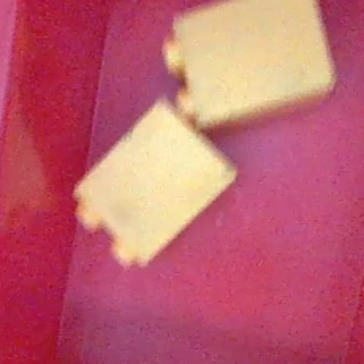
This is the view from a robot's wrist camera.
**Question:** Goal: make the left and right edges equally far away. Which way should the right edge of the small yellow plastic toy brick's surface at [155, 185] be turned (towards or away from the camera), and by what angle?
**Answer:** Turn it 8 degrees away from the camera

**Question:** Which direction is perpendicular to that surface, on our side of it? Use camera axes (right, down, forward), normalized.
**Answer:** [-0.09, -0.03, -1.00]

